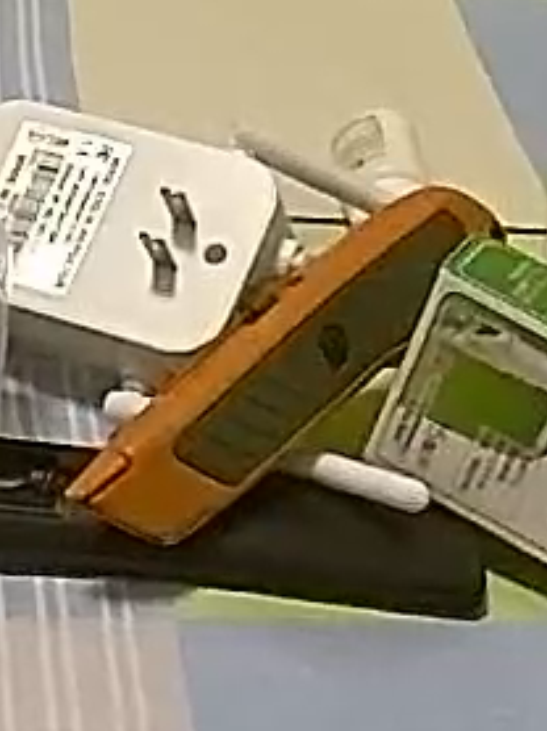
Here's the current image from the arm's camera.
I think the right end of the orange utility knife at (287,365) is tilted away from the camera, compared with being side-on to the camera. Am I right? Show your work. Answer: Ends: right (470,189); left (104,543)
Axis, left to right (right, down, forward): [0.61, -0.59, 0.53]
Result: yes
